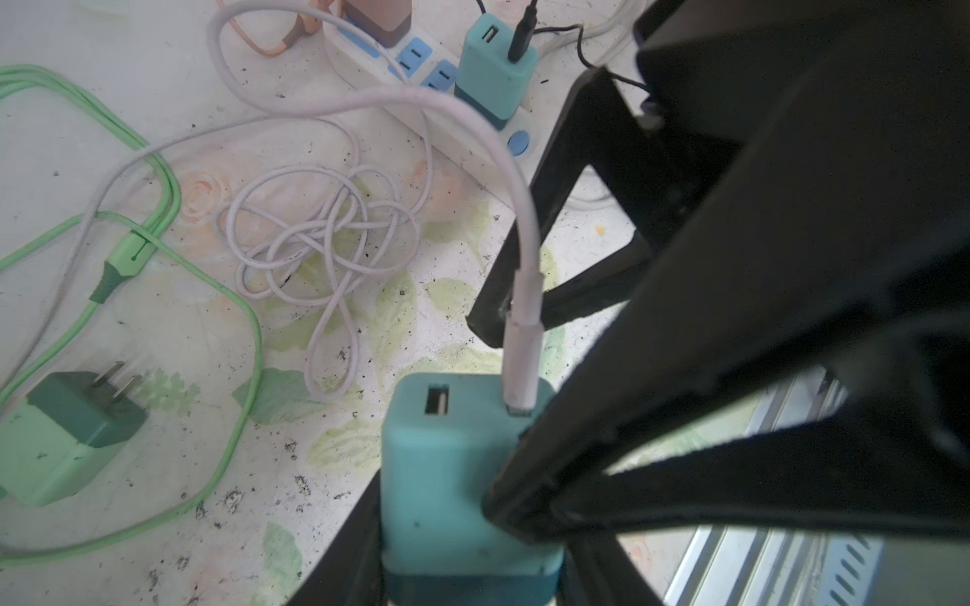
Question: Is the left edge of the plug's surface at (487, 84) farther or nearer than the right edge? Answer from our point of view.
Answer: Farther.

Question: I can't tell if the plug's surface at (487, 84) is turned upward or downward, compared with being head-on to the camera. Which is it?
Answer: Downward.

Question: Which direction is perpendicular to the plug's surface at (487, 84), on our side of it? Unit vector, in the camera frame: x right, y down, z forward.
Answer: x=-0.51, y=0.81, z=-0.29

